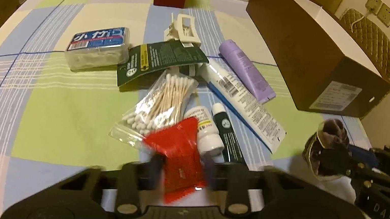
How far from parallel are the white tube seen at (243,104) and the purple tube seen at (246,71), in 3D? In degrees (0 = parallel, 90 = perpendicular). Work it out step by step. Ends: upper (203,64); lower (281,145)
Axis, lower to upper (right, down, forward): (-0.69, -0.71, 0.13)
Other ends: upper (224,41); lower (268,102)
Other axis, lower to upper: (-0.50, -0.84, 0.22)
Result: 14 degrees
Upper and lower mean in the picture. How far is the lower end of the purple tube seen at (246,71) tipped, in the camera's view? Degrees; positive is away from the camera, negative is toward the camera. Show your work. Ends: lower (268,102); upper (224,41)
Axis, upper to lower (right, down, forward): (0.50, 0.84, -0.22)
Result: -14
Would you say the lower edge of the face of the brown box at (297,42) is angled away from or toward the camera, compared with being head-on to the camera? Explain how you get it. Normal (right, down, forward): (-0.98, -0.07, -0.20)
Result: toward the camera
